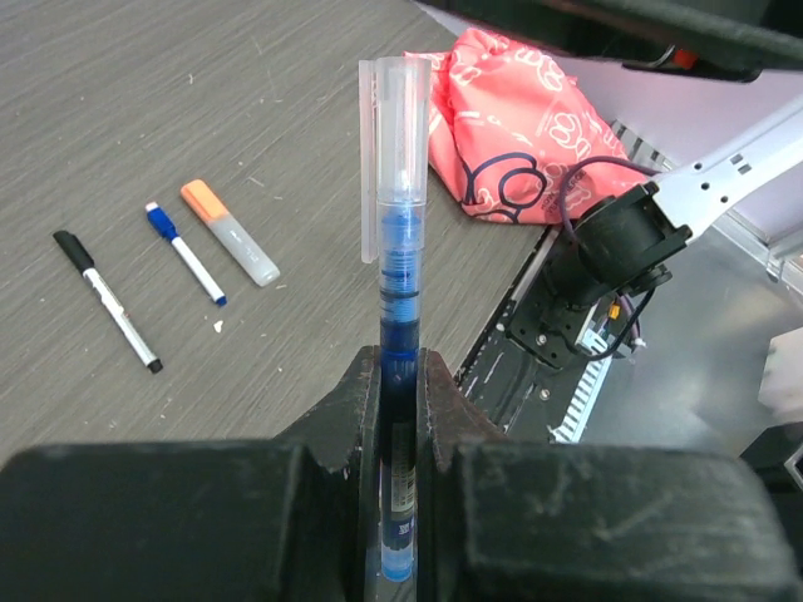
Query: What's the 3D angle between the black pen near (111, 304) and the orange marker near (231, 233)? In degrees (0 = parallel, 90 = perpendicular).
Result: 5°
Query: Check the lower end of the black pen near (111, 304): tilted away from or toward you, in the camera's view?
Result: Toward
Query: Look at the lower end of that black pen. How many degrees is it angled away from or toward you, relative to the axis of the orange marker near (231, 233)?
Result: 2° toward
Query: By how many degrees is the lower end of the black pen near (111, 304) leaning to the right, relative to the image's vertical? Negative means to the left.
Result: 34
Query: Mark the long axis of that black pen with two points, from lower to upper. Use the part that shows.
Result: (157, 371) and (60, 230)
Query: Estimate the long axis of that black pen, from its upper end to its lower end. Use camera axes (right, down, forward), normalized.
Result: [0.61, 0.78, -0.12]
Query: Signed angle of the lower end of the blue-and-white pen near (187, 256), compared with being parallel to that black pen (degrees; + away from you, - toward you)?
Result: 2
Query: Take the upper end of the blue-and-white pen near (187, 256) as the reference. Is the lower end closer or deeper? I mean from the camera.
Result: Closer
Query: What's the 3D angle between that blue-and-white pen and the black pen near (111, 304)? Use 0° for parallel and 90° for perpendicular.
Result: 3°
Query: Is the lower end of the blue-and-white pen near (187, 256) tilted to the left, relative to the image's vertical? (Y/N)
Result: N
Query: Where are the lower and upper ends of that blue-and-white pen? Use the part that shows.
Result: (225, 304) and (147, 204)
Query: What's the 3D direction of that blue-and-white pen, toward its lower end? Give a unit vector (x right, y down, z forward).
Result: [0.64, 0.77, -0.08]
